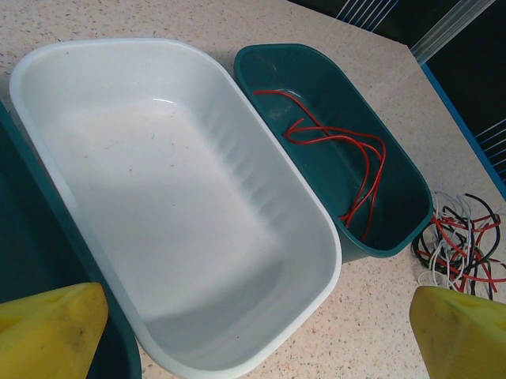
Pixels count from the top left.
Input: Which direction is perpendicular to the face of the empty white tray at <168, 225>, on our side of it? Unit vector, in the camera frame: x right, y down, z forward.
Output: (0.44, -0.46, -0.77)
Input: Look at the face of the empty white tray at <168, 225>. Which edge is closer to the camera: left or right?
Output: The left edge.
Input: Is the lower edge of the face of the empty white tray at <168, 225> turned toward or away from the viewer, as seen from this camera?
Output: Toward the viewer.
